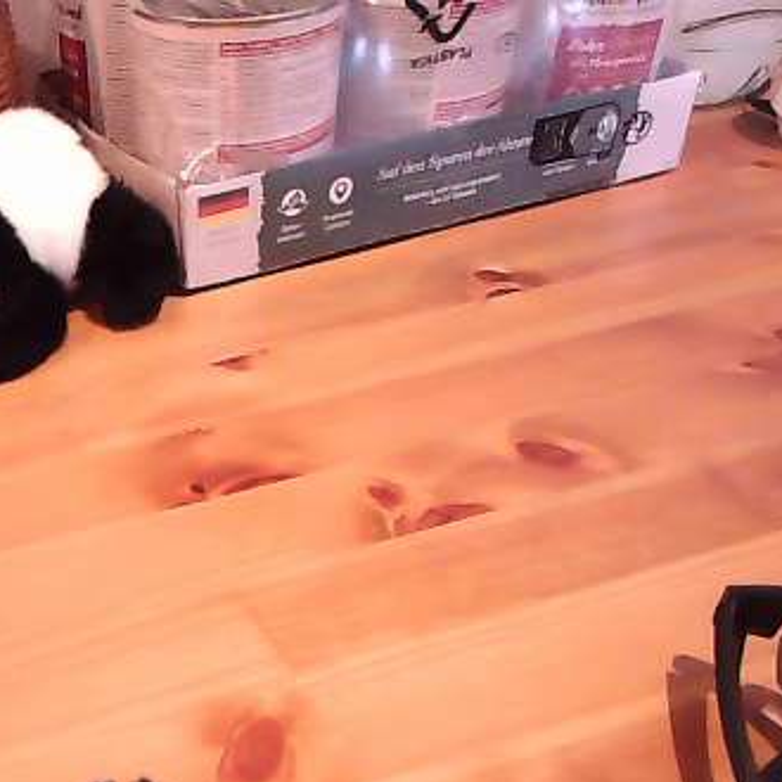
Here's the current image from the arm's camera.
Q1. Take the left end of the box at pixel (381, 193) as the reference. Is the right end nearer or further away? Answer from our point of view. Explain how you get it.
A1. Ends: right (702, 116); left (107, 260)
Axis, left to right (right, down, forward): (0.84, -0.23, 0.50)
Result: Further away

